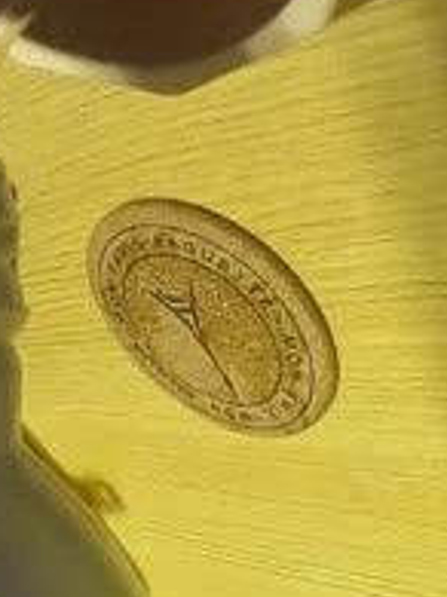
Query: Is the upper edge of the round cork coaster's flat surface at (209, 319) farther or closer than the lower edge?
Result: Closer
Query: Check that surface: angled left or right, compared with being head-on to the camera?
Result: Left
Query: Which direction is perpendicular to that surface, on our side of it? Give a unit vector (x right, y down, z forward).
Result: x=-0.57, y=0.46, z=-0.68
